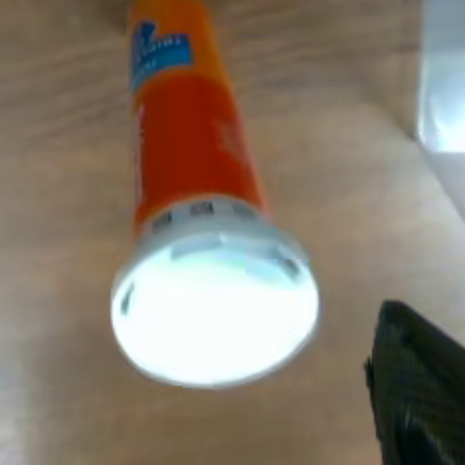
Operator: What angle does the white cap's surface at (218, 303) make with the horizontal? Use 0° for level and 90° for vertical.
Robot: 7°
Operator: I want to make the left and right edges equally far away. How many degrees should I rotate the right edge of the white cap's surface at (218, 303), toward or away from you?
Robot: Turn it toward me by 6°
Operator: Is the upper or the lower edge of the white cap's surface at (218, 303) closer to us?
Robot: Upper
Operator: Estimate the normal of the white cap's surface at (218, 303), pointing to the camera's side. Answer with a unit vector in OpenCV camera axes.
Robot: [0.10, 0.53, -0.84]
